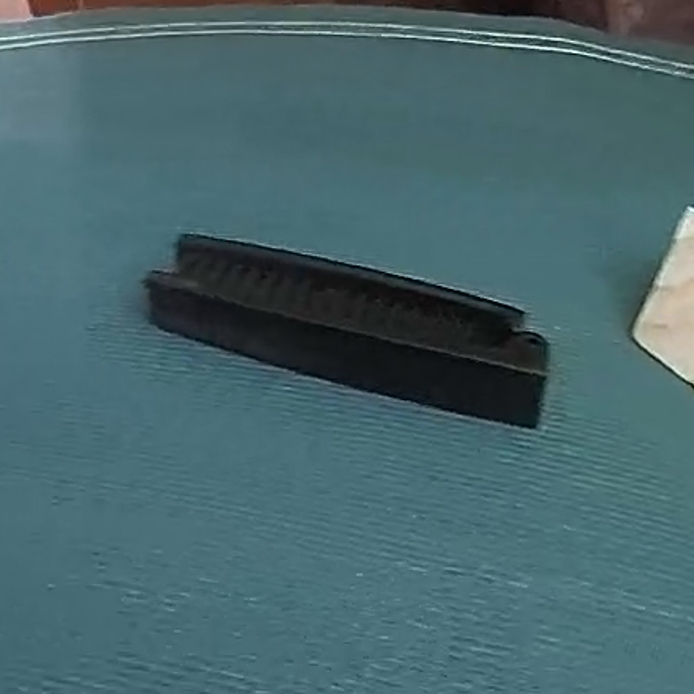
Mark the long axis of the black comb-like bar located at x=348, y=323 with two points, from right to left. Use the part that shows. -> x=546, y=389 and x=144, y=273
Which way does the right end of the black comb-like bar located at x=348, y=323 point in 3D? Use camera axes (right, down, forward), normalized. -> x=0.94, y=0.23, z=-0.25
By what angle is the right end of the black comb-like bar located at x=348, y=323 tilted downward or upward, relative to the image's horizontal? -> down by 16°
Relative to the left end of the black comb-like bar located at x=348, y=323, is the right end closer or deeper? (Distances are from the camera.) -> closer
